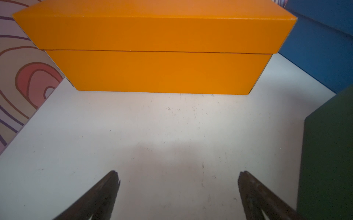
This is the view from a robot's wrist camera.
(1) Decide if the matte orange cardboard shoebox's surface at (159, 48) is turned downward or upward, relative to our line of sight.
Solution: downward
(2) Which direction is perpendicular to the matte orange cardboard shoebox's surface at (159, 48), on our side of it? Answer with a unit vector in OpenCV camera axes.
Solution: [-0.03, 0.80, -0.60]
